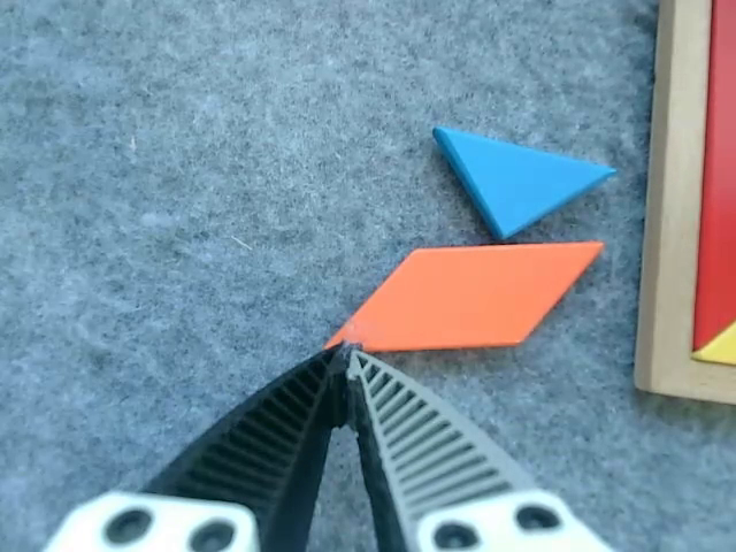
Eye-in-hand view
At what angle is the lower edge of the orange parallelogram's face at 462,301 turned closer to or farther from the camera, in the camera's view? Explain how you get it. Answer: Normal (right, down, forward): x=-0.02, y=-0.10, z=-0.99
Result: 3 deg closer
